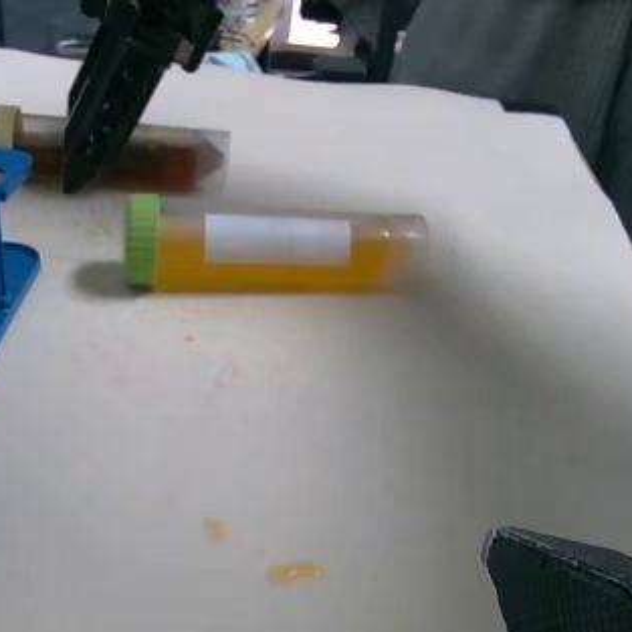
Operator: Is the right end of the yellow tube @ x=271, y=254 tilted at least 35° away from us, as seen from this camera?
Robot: No
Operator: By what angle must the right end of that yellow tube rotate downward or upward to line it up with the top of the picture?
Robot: Turn it 1° up
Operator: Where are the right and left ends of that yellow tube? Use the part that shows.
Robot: x=424, y=256 and x=126, y=252
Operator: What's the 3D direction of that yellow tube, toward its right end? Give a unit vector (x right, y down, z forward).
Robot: x=0.94, y=0.02, z=0.34
